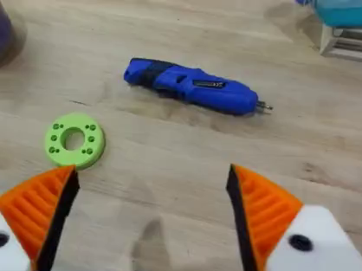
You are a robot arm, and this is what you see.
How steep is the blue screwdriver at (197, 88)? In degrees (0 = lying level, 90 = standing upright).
2 degrees
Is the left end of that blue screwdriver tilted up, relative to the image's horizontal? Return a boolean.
true
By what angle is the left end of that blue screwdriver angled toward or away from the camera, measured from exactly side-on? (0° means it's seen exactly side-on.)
8 degrees away
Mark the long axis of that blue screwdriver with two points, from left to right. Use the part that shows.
(126, 67) and (271, 111)
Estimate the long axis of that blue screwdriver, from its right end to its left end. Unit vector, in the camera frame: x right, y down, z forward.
[-0.94, -0.33, 0.13]
